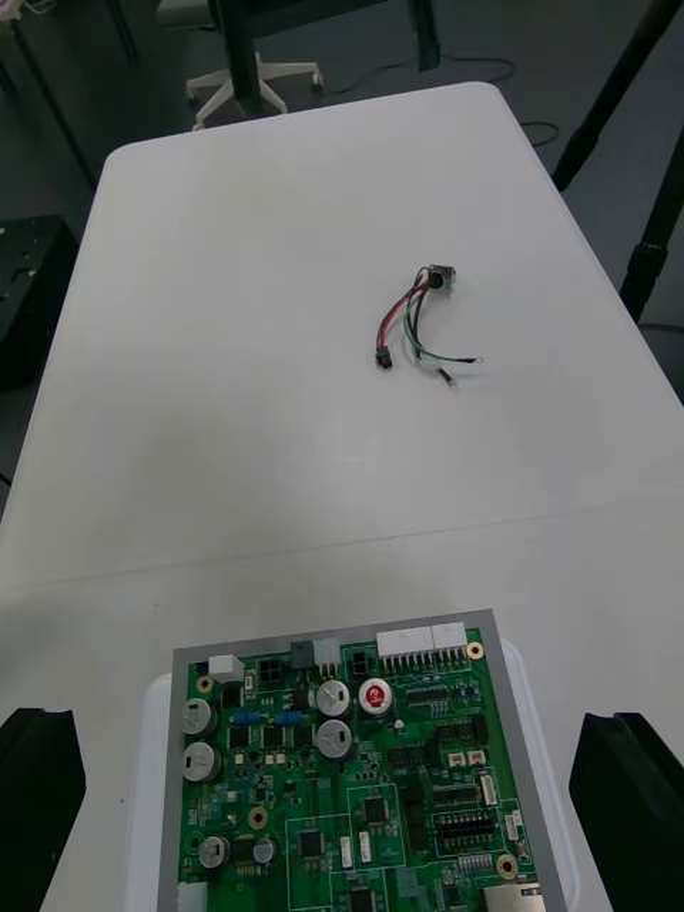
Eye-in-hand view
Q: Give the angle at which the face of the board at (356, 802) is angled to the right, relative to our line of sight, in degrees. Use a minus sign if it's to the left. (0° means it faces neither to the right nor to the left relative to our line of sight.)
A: -5
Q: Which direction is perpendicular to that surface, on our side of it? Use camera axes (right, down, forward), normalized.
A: x=-0.11, y=-0.52, z=-0.85
